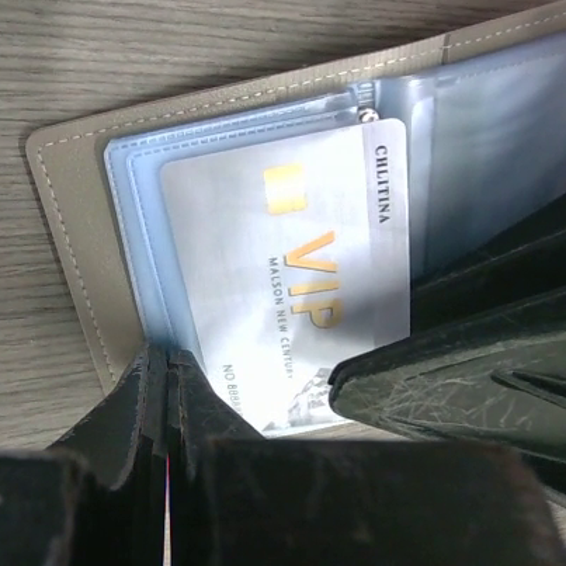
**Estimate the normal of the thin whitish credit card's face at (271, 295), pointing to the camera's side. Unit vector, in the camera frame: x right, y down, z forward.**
[0.30, 0.41, -0.86]

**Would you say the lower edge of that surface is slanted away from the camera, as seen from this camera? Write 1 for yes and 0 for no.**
1

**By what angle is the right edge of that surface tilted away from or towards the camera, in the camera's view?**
away from the camera by 18°

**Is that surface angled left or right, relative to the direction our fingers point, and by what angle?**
right by 8°

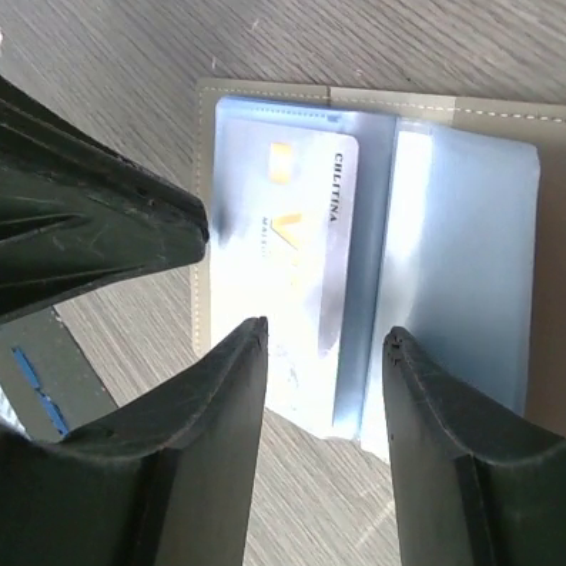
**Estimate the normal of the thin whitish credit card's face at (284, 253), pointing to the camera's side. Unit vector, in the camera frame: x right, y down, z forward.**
[-0.70, 0.18, -0.69]

